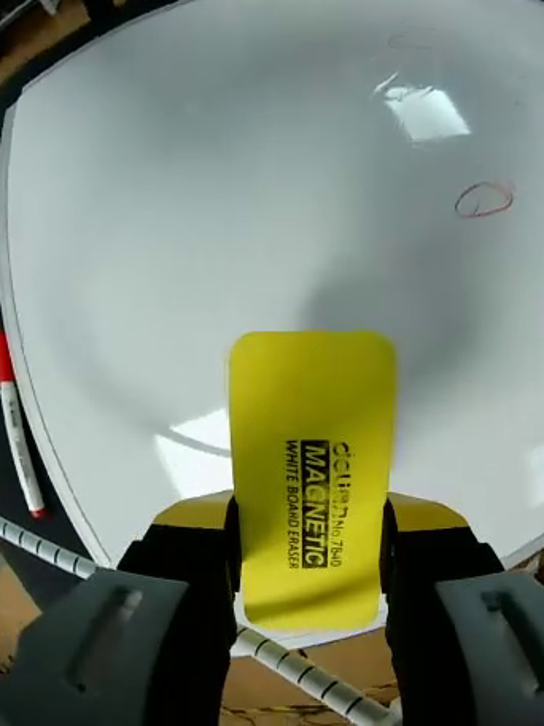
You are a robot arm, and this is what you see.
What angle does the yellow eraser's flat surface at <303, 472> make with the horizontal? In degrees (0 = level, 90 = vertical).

4 degrees

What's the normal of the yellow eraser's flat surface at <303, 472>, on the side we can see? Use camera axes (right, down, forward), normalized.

x=-0.10, y=0.01, z=-0.99

